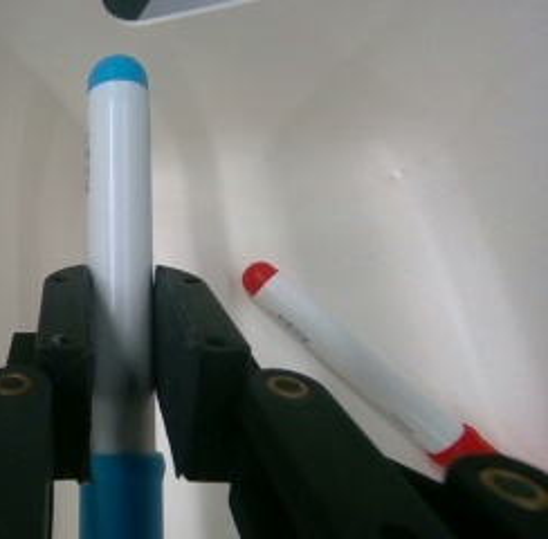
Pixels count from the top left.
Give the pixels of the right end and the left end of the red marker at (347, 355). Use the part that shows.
(477, 466) and (246, 269)
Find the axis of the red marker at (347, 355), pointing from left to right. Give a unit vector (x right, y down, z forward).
[0.74, 0.67, 0.00]
